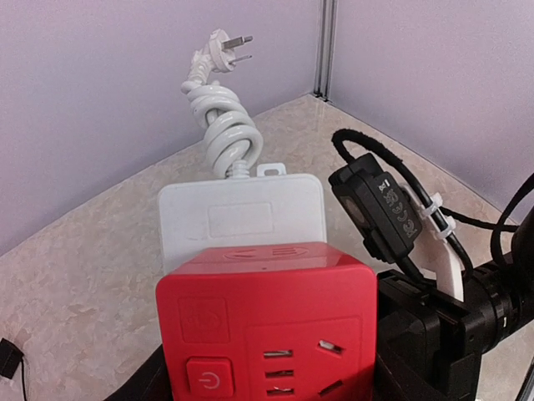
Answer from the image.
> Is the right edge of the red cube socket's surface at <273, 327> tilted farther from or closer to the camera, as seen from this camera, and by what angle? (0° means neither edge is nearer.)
3 degrees farther
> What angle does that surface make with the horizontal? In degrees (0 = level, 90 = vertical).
38 degrees
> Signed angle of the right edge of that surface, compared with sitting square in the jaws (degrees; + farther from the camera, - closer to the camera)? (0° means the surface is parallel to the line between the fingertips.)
2
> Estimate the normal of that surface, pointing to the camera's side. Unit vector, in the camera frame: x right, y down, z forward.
(0.03, -0.09, -1.00)
